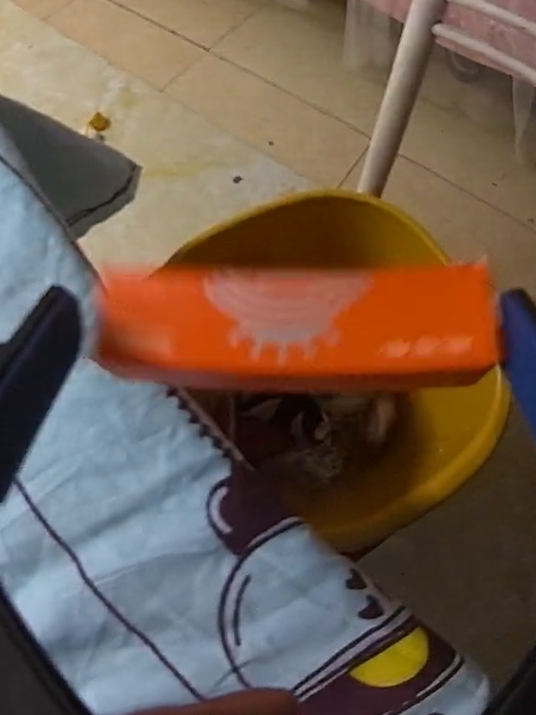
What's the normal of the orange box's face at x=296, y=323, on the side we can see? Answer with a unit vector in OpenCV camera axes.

x=0.00, y=-0.21, z=-0.98

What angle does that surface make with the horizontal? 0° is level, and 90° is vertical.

4 degrees

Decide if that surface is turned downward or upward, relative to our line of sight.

upward

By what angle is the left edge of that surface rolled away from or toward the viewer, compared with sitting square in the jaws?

1 degree toward the viewer

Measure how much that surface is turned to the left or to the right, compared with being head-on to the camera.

3 degrees to the right

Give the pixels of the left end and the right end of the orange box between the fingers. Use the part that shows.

x=96, y=319 and x=503, y=330

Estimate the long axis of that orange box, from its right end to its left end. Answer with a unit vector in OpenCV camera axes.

x=-1.00, y=-0.04, z=0.00

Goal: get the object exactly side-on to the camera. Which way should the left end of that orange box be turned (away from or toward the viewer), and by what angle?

turn it 4 degrees away from the viewer

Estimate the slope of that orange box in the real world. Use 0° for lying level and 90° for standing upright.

2 degrees

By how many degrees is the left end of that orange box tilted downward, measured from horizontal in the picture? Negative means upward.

-1

